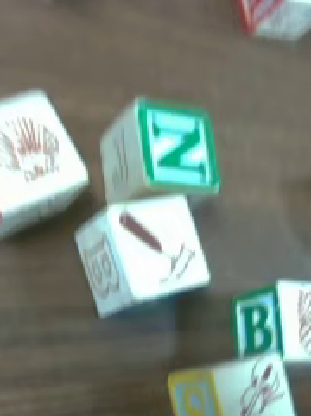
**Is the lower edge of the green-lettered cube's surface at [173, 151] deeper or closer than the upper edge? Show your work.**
Normal (right, down, forward): x=0.46, y=-0.29, z=-0.84
Result: Closer.

